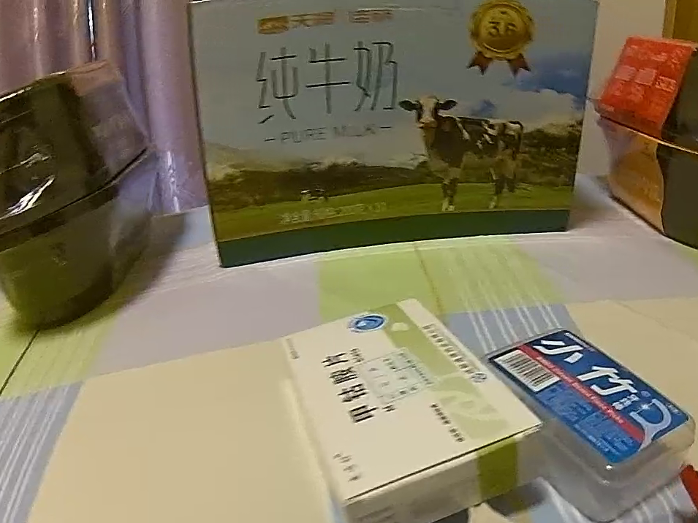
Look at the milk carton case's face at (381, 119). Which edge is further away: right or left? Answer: the right edge
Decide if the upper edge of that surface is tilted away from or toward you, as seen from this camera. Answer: toward me
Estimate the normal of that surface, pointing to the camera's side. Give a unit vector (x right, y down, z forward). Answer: [0.12, 0.40, -0.91]
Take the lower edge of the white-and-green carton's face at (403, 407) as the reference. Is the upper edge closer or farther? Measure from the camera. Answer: farther
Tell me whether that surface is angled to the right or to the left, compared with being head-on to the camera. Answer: to the left
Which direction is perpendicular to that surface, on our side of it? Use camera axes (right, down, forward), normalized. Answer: [-0.29, -0.84, -0.45]
